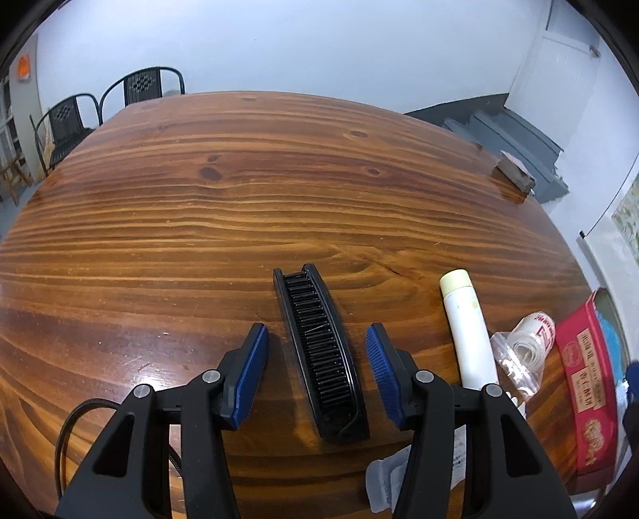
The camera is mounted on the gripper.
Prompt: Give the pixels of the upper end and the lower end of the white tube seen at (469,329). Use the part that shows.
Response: (450,271) and (481,389)

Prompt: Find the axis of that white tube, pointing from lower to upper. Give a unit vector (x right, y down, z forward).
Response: x=-0.10, y=-0.85, z=0.51

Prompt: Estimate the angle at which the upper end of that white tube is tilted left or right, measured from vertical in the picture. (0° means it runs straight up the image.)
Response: 14° left

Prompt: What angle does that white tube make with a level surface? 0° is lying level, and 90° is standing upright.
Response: 6°

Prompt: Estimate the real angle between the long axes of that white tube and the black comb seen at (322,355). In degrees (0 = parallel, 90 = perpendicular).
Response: 12°

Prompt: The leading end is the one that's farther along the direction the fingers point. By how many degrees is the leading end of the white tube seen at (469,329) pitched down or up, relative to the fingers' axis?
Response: 45° up

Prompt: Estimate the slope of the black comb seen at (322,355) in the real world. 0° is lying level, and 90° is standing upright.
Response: 2°

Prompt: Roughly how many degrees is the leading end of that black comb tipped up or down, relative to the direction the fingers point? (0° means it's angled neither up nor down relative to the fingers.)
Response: 43° up

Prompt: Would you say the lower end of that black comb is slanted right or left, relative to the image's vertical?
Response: right

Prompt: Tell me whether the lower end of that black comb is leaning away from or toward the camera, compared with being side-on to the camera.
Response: toward

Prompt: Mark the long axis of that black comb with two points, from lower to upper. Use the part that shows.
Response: (352,444) and (293,263)

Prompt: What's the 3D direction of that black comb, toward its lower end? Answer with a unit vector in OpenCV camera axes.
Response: x=0.30, y=0.80, z=-0.52

